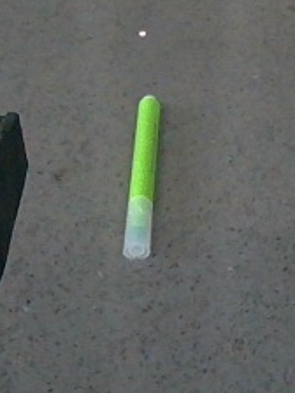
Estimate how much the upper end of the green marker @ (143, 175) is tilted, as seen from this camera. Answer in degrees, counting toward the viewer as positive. -43
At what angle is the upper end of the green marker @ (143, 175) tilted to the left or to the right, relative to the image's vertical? to the right by 5 deg
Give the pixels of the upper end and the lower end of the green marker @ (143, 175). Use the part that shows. (150, 95) and (135, 259)
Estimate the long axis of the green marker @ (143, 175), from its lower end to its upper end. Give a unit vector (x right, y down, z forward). [0.05, -0.75, 0.65]
